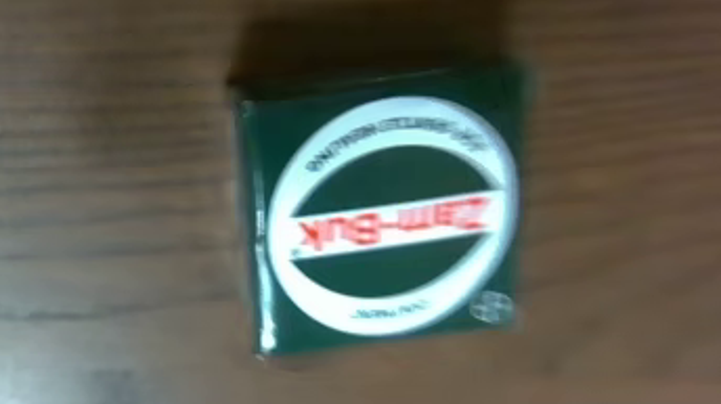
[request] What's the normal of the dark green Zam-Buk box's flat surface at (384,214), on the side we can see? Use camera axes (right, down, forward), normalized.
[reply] x=0.34, y=0.26, z=-0.91
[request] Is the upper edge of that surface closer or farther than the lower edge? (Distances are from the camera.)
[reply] Closer
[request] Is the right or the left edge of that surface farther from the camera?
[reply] Right
